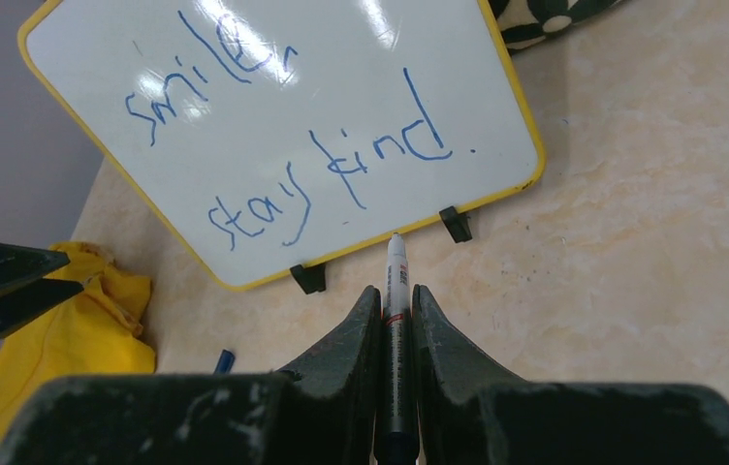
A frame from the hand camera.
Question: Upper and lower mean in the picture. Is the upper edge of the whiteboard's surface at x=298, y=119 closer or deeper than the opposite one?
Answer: closer

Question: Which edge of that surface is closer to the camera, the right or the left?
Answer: right

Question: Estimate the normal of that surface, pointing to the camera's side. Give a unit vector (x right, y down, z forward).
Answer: [-0.29, 0.52, -0.80]

